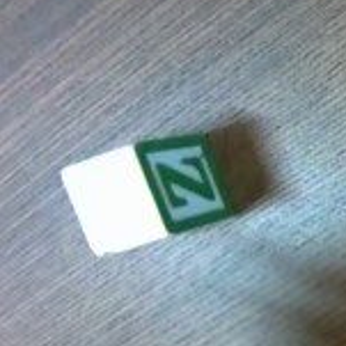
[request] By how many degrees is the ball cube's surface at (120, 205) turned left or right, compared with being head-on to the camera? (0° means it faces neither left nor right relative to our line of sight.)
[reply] left by 46°
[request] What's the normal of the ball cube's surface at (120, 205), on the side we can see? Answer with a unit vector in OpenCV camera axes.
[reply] [-0.67, 0.17, -0.72]
